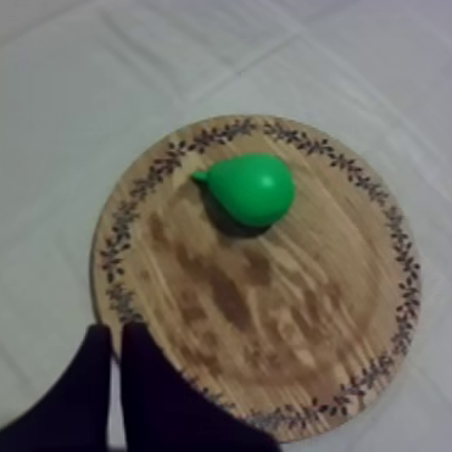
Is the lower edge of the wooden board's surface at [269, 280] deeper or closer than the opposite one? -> Closer.
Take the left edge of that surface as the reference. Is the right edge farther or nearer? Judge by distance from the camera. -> Farther.
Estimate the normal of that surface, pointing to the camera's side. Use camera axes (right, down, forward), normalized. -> x=0.15, y=-0.38, z=-0.91
